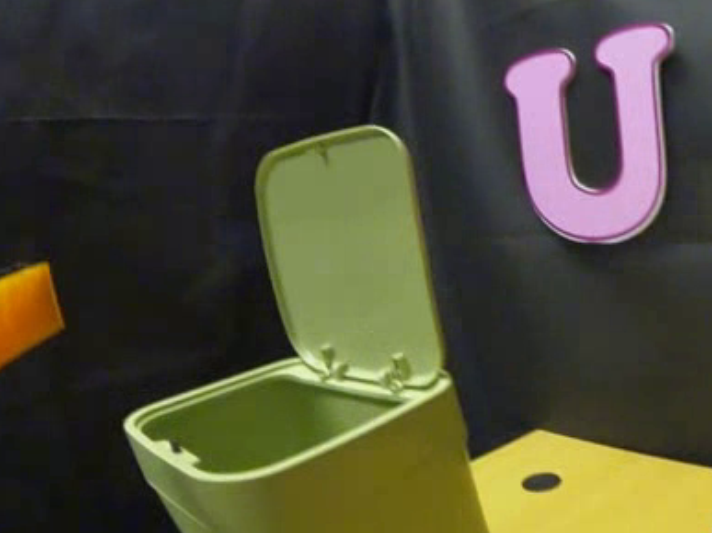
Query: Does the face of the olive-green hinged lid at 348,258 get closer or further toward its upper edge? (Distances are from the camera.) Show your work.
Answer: Normal (right, down, forward): x=-0.72, y=0.25, z=-0.64
Result: closer
